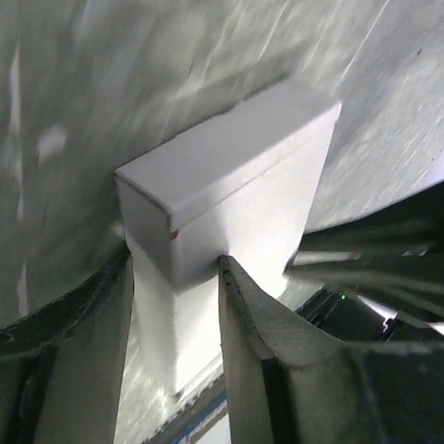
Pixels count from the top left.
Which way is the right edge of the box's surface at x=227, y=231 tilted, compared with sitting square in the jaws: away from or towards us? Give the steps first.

Normal (right, down, forward): (0.72, 0.53, -0.45)
Line between the fingertips: (1.00, 0.01, 0.07)
Result: away from us

